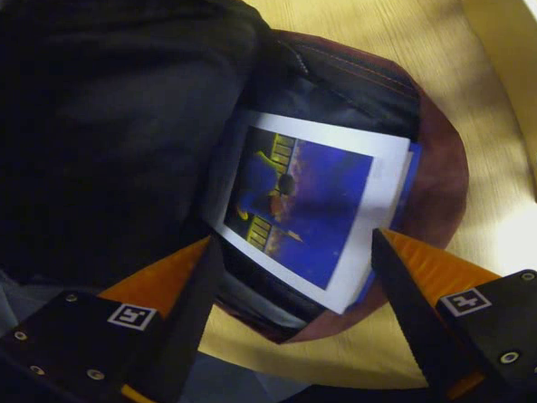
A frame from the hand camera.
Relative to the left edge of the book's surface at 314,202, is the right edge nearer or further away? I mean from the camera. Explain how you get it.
Normal (right, down, forward): (-0.69, 0.03, -0.73)
Result: nearer

